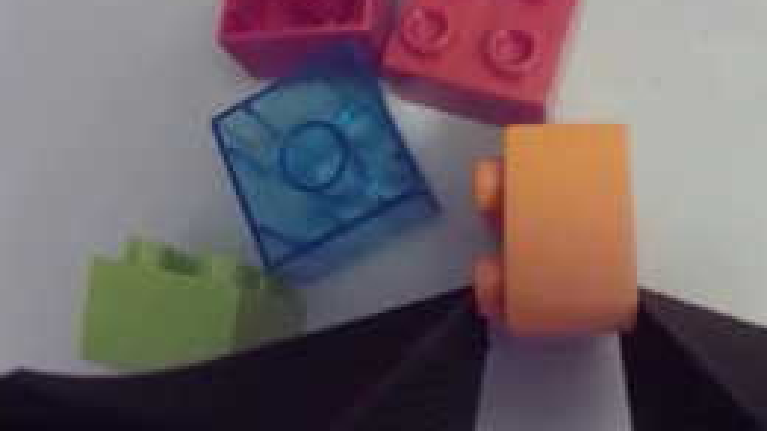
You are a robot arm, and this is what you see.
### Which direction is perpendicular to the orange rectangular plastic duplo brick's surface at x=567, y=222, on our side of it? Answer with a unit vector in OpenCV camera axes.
(-0.22, -0.15, -0.96)

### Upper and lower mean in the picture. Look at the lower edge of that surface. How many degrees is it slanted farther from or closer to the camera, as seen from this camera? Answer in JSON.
{"direction": "closer", "degrees": 8}

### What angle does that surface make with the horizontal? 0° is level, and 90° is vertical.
2 degrees

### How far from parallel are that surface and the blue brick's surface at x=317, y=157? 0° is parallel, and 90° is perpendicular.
4 degrees

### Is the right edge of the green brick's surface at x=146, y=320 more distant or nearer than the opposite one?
nearer

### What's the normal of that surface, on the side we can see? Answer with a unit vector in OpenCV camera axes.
(-0.22, -0.18, -0.96)

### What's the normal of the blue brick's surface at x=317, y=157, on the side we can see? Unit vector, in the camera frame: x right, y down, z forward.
(-0.16, -0.15, -0.98)

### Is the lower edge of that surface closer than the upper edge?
yes

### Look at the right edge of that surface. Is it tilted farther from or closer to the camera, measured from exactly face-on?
closer

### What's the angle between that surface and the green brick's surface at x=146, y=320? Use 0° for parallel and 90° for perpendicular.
4 degrees

